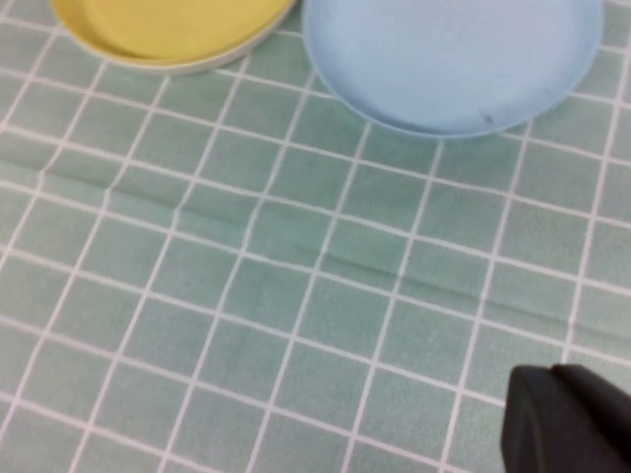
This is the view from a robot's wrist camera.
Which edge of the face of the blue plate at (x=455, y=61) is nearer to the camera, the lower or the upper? lower
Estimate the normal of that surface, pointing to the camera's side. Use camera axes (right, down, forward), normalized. [-0.06, -0.34, -0.94]
